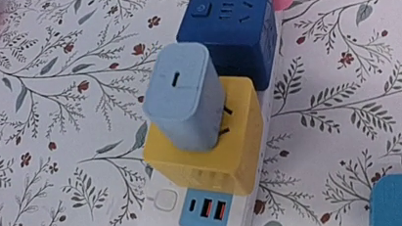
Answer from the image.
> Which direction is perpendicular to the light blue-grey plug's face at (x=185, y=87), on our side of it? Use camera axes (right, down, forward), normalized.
(-0.28, -0.41, -0.87)
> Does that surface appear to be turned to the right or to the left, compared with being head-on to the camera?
left
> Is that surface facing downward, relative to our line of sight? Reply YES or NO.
NO
